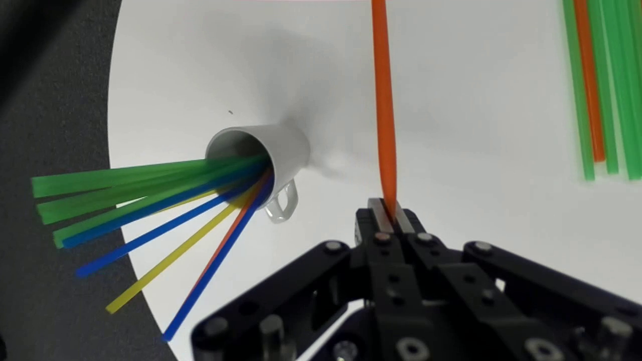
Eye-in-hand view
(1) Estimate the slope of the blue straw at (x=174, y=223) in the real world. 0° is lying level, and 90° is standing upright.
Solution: 64 degrees.
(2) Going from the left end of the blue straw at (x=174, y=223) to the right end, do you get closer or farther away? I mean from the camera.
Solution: Farther away.
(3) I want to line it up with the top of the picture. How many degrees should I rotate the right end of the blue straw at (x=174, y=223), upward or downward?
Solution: Turn it 28 degrees downward.
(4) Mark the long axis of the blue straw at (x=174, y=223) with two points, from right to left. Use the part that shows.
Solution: (x=253, y=182) and (x=76, y=274)
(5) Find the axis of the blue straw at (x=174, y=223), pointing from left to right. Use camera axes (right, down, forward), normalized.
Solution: x=0.69, y=-0.42, z=0.59
